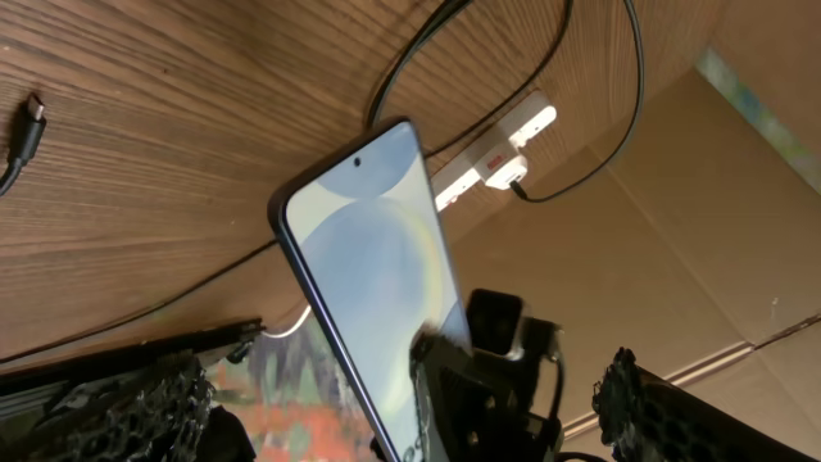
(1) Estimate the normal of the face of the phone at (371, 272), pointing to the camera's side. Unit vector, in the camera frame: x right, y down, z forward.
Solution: [0.75, 0.11, -0.65]
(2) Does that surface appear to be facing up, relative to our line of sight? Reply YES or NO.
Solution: NO
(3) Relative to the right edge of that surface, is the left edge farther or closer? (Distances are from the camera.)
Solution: closer
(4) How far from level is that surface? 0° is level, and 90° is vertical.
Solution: 49 degrees
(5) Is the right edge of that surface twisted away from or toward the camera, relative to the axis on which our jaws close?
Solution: away from the camera
